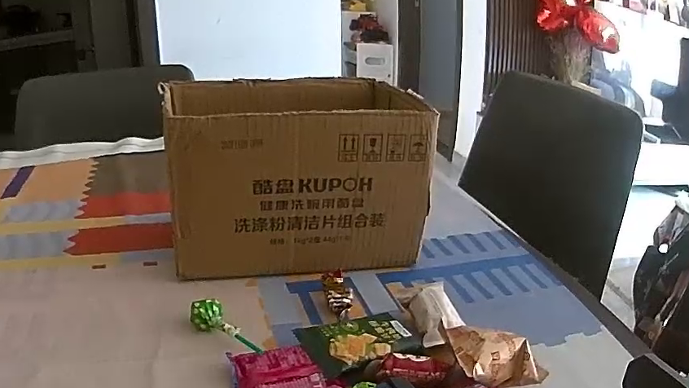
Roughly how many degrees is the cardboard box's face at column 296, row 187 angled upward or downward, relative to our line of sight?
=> down by 24 degrees
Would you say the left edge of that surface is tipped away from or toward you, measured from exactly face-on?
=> toward
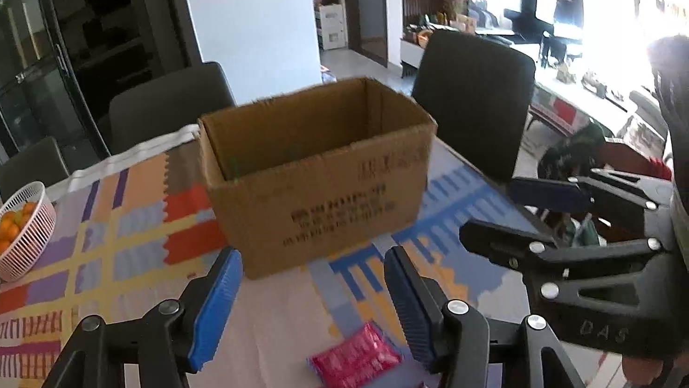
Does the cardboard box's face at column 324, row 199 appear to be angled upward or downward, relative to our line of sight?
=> down
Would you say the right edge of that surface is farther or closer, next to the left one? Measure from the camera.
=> farther
